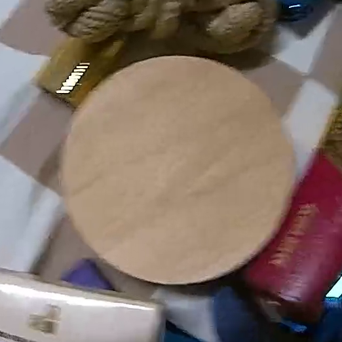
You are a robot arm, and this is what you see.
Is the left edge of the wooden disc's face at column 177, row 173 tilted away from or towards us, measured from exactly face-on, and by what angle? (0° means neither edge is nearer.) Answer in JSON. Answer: {"direction": "away", "degrees": 2}
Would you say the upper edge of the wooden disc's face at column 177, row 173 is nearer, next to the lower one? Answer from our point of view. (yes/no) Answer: No.
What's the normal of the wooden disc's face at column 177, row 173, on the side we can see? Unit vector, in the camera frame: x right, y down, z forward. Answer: (-0.05, -0.26, -0.97)
